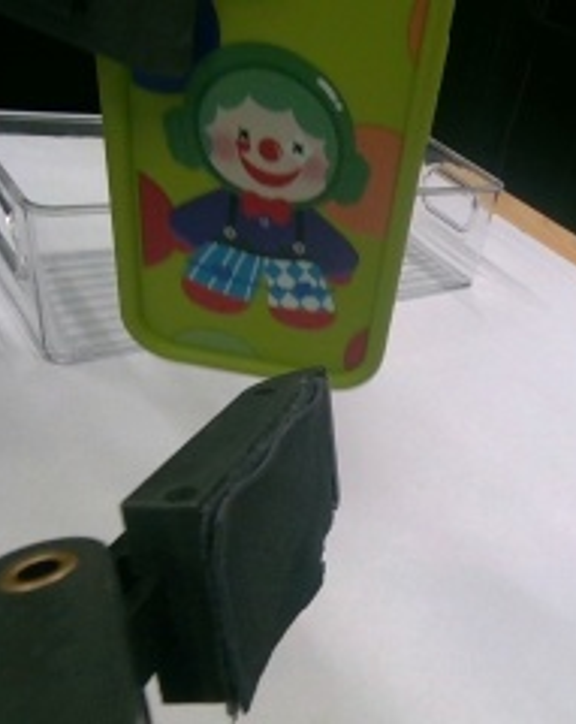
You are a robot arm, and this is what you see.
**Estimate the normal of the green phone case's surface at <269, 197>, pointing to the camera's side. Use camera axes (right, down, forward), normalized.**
x=-0.22, y=0.60, z=-0.77

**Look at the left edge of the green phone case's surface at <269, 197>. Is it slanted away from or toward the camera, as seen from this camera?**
away from the camera

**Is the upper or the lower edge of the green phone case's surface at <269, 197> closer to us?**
the upper edge

